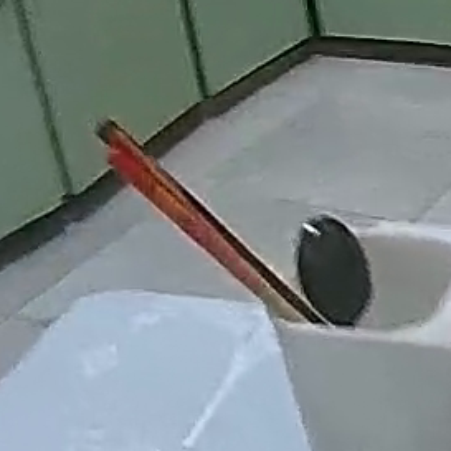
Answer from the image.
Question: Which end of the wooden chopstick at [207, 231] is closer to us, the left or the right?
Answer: left

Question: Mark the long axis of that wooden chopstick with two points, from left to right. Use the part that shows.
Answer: [95, 129] and [321, 332]

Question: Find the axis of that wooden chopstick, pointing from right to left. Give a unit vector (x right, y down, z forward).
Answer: (-0.64, -0.58, -0.50)

